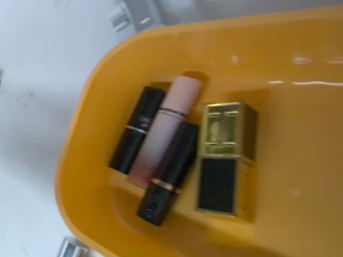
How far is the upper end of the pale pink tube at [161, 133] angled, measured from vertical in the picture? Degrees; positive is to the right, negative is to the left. 27
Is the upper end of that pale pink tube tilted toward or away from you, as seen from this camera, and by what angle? Away from me by 5°
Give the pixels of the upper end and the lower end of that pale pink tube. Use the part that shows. [190, 77] and [135, 184]
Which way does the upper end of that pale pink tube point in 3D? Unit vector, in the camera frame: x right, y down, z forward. [0.39, -0.92, 0.10]
